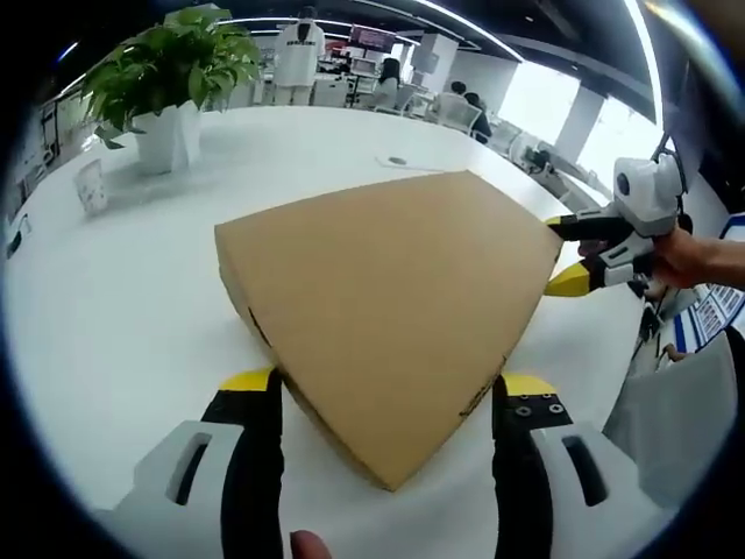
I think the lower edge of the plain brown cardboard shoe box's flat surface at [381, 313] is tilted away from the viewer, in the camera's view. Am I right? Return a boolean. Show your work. Normal (right, down, forward): (0.21, -0.64, -0.74)
Result: False
